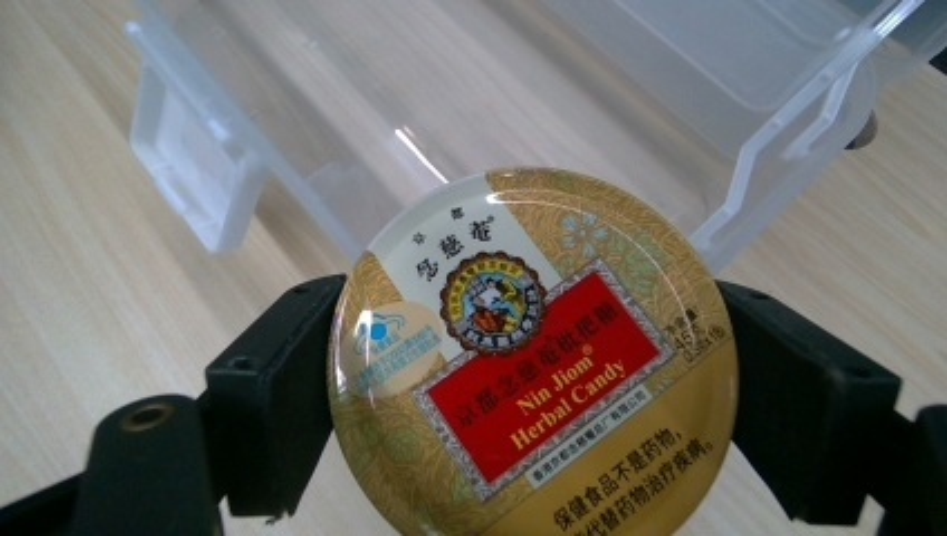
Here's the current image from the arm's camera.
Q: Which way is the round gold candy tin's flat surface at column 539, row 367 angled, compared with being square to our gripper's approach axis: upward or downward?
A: up
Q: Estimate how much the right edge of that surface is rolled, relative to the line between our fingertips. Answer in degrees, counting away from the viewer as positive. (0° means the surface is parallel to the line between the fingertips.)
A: -1
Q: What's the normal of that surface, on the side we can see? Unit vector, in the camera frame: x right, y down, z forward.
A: x=0.00, y=-0.23, z=-0.97
